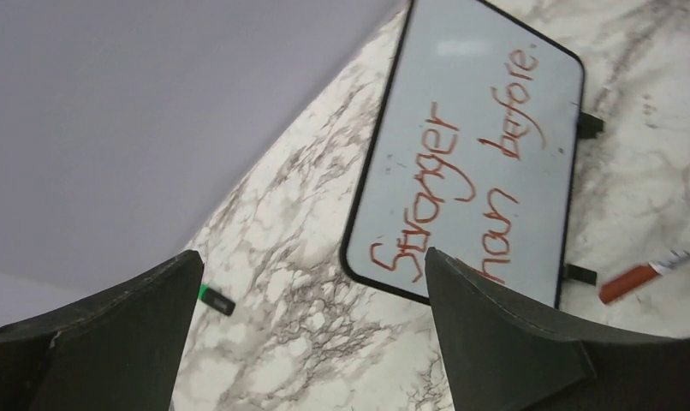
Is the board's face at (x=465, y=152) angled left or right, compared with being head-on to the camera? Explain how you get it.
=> Normal (right, down, forward): [0.35, -0.17, -0.92]
Result: right
